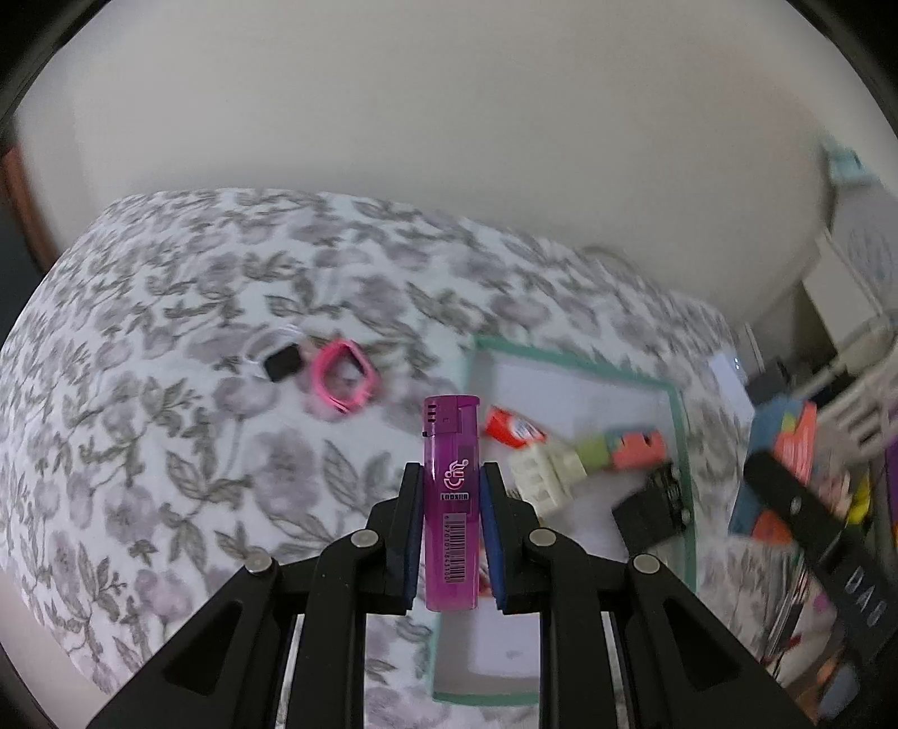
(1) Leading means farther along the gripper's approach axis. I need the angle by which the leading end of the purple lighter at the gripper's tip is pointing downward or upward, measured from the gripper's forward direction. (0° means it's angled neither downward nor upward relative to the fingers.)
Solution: 64° up
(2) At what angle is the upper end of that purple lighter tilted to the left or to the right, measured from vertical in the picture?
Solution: 0°
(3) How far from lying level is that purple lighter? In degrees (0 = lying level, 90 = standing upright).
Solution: 19°
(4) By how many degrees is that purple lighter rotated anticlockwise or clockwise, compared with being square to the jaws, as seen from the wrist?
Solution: 0°
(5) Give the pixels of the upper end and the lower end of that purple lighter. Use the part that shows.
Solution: (451, 395) and (451, 611)
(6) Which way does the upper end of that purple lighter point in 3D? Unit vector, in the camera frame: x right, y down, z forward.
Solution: x=0.00, y=-0.97, z=0.24
